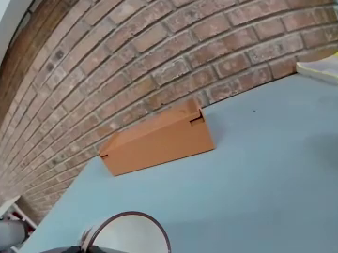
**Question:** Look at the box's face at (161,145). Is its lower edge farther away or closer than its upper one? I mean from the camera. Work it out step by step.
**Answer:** Normal (right, down, forward): (-0.06, 0.34, -0.94)
Result: Farther away.

